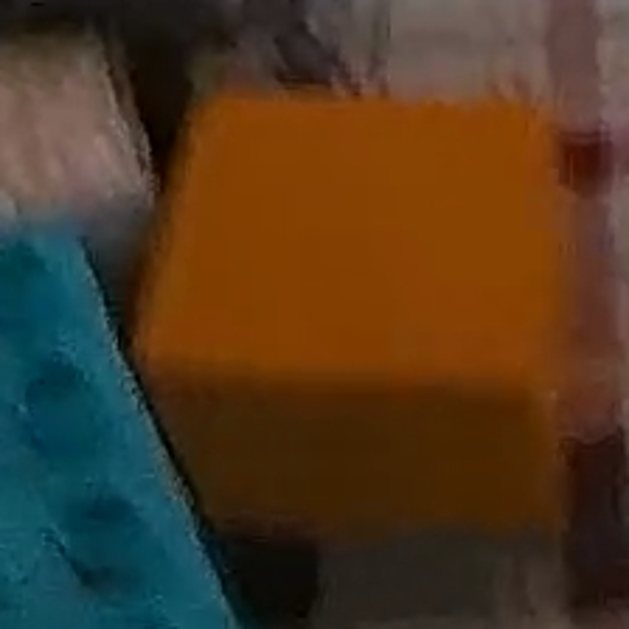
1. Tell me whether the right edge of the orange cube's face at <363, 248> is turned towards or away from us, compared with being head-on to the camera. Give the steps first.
Normal (right, down, forward): [-0.19, -0.51, -0.84]
Result: Towards
